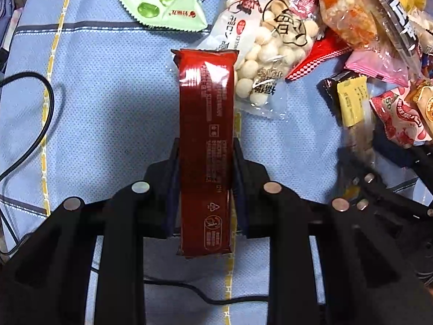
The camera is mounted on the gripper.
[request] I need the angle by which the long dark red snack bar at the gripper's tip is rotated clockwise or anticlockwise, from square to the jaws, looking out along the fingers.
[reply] Clockwise by 1 degree.
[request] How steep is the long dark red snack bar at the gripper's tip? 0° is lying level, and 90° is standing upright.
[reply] 7 degrees.
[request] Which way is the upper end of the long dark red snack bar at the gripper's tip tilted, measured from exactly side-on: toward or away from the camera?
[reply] Toward.
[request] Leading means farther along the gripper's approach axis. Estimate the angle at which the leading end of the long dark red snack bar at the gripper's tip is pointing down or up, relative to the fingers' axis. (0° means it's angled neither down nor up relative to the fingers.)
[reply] Up by 72 degrees.
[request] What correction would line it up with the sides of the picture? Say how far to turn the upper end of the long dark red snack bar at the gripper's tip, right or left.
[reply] Turn it left by 2 degrees.
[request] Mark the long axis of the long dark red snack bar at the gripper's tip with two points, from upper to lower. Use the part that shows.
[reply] 208,48 and 202,258
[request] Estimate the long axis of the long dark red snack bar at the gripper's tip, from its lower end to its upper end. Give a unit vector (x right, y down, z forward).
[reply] [0.03, -0.96, -0.27]
